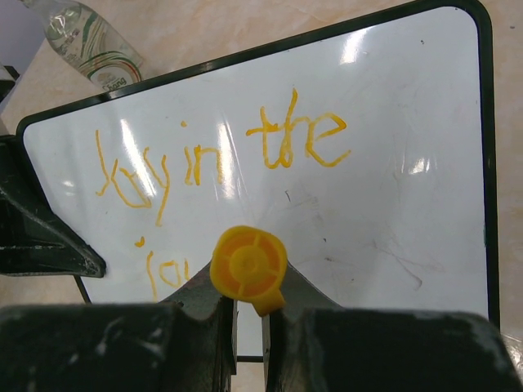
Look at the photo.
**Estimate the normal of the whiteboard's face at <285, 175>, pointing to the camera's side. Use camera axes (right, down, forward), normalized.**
(-0.26, 0.31, -0.92)

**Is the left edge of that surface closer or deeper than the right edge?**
deeper

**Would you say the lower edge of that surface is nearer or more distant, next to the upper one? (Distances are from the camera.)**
more distant

